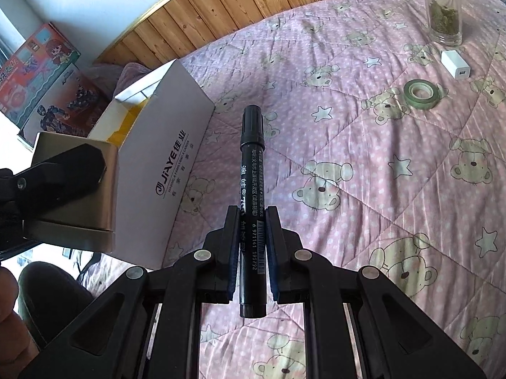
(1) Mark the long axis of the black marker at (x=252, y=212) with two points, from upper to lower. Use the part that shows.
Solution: (x=251, y=104) and (x=252, y=318)
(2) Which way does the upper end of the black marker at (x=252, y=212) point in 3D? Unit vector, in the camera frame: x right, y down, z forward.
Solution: x=-0.01, y=-0.93, z=0.38
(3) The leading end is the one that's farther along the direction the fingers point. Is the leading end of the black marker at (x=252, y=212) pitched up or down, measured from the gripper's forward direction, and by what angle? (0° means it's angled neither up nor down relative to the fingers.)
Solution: Up by 44 degrees.
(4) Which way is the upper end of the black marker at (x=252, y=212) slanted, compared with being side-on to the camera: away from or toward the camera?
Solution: Away.
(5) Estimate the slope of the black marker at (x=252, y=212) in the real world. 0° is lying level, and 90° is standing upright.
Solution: 6 degrees.
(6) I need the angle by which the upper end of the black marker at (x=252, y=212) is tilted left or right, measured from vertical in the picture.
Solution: 0 degrees.
